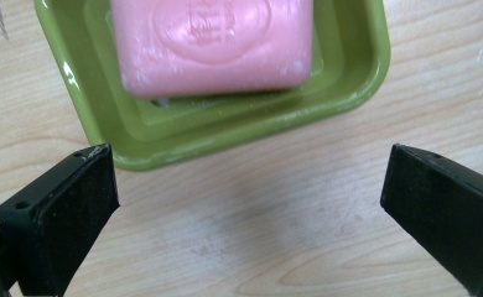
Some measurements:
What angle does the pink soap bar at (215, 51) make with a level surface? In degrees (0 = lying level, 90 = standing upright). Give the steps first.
Ends: right (311, 47); left (118, 56)
Axis, left to right (right, down, forward): x=1.00, y=-0.03, z=0.04
Up: x=0.04, y=0.21, z=-0.98
Result: 0°
